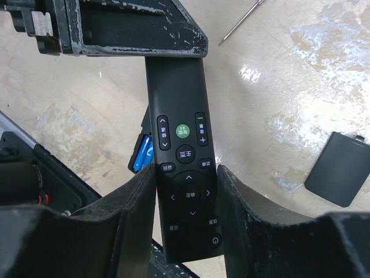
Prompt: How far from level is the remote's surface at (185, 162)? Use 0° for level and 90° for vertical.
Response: 29 degrees.

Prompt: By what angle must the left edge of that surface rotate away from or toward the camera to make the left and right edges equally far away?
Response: Turn it away from the camera by 5 degrees.

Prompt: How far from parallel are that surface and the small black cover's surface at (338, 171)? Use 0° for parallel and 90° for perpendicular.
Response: 31 degrees.

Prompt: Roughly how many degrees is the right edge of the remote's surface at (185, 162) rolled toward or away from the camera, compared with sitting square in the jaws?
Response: Away from the camera by 6 degrees.

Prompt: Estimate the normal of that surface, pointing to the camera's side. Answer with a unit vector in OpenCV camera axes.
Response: [0.08, -0.09, -0.99]

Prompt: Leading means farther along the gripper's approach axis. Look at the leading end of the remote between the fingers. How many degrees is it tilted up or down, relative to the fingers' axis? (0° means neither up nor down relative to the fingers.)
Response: Up by 36 degrees.

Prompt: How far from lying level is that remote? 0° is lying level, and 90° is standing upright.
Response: 3 degrees.

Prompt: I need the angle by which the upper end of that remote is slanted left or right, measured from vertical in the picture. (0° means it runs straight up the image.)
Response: Left by 6 degrees.

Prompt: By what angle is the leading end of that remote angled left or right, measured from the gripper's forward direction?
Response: Left by 8 degrees.

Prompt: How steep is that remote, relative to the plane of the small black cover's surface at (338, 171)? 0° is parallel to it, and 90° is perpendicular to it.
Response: 2 degrees.

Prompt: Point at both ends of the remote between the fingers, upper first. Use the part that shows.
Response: (172, 55) and (195, 260)

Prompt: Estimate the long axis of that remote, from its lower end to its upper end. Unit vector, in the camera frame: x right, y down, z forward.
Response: [-0.11, -0.99, 0.08]

